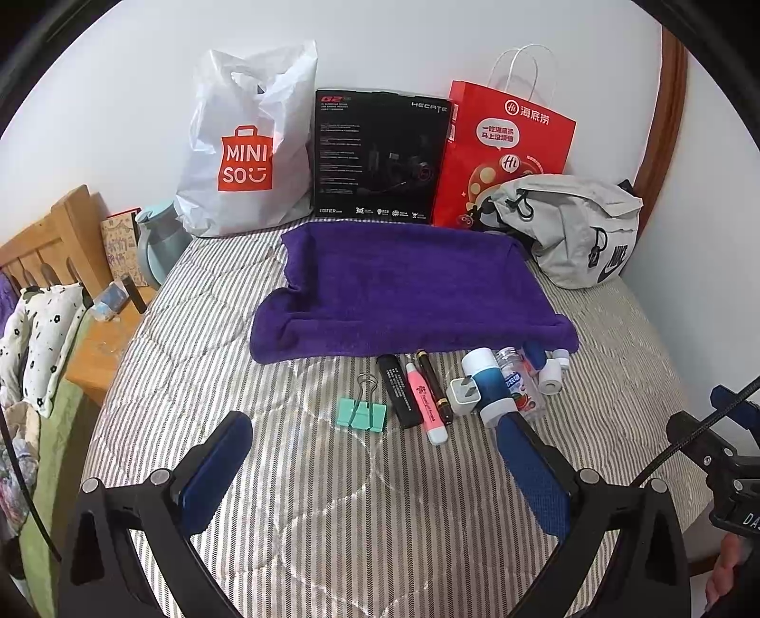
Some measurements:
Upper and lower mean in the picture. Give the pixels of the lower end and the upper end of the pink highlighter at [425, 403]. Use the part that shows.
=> [441, 444] and [409, 362]
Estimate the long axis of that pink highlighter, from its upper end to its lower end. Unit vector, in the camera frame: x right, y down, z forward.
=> [0.26, 0.69, -0.68]
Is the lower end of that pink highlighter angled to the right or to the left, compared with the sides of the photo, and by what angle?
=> 21 degrees right.
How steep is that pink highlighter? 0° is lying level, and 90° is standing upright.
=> 0 degrees.
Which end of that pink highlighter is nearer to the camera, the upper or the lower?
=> Lower.
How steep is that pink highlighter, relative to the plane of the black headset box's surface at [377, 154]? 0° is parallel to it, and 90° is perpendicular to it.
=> 76 degrees.
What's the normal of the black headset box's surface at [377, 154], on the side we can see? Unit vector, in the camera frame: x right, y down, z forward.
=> [0.02, 0.70, -0.71]
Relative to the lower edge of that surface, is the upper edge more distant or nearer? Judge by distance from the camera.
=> Nearer.
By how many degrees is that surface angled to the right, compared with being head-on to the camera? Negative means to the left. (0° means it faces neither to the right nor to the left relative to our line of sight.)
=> 1
